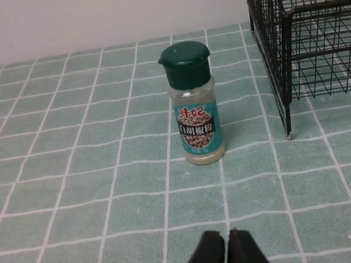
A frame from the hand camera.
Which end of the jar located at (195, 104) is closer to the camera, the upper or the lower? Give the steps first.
Ends: upper (181, 42); lower (208, 163)
Axis, lower to upper (right, down, forward): (-0.21, -0.79, -0.58)
Result: Upper.

